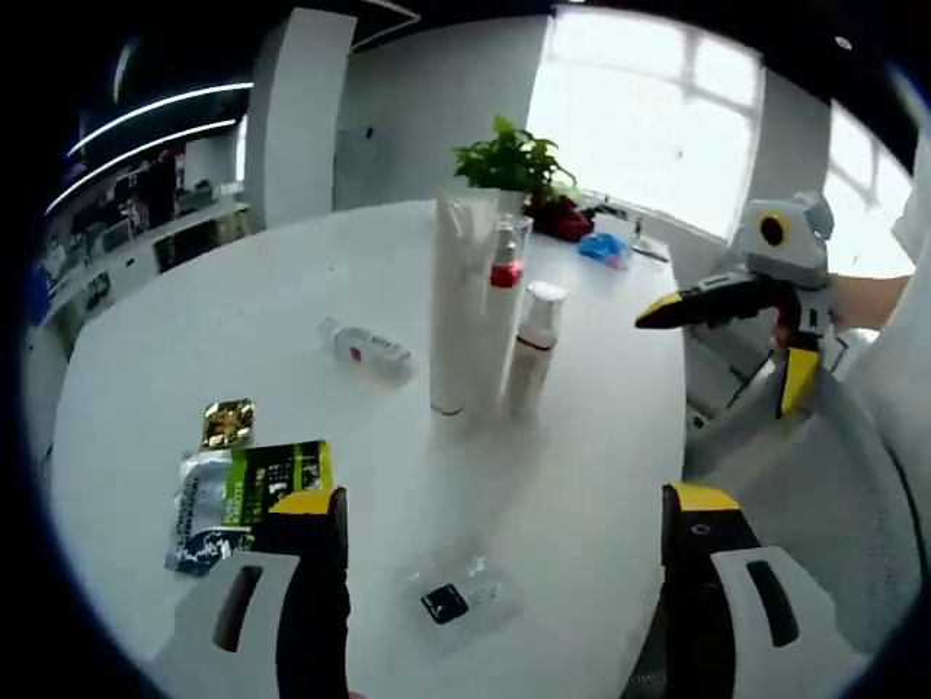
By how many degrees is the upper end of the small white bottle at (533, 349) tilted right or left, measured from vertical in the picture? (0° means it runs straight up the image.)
15 degrees right
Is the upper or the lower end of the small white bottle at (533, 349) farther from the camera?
lower
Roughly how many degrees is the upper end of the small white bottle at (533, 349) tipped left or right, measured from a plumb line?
0 degrees
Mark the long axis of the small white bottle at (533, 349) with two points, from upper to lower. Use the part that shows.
(550, 283) and (515, 415)
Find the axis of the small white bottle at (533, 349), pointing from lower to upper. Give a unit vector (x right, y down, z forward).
[0.11, -0.85, -0.52]
